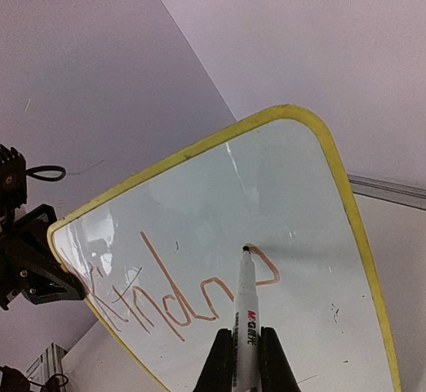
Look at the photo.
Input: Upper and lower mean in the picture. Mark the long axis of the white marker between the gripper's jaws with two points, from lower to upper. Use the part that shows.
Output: (245,391) and (247,247)
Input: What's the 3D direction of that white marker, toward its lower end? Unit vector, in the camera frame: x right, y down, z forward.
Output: [-0.12, 0.33, -0.94]
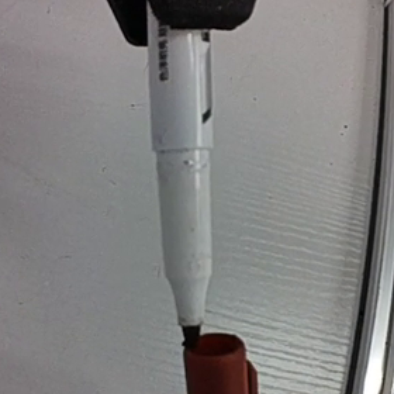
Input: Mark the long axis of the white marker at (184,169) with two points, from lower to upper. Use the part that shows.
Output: (191,327) and (180,10)
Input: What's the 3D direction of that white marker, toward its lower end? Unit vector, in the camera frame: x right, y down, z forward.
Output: [0.03, 0.99, 0.13]
